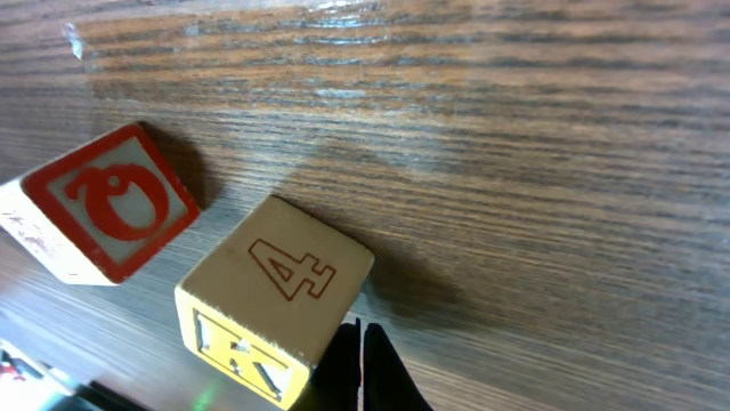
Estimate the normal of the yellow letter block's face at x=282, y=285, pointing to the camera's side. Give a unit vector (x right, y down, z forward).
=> [0.23, -0.61, -0.76]
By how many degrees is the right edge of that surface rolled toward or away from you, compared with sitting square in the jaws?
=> 13° away
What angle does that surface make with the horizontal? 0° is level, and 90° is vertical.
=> 84°
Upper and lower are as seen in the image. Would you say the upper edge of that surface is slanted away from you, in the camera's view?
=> yes
